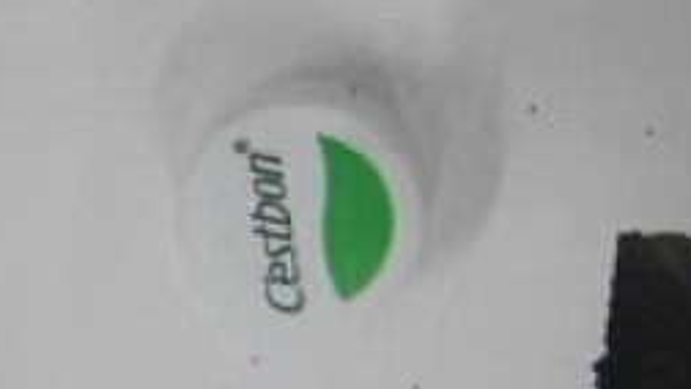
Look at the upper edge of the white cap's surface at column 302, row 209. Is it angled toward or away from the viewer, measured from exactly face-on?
Toward
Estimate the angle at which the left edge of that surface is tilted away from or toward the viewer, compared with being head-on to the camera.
8° away
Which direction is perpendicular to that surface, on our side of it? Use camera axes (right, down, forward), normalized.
x=-0.11, y=0.33, z=-0.94
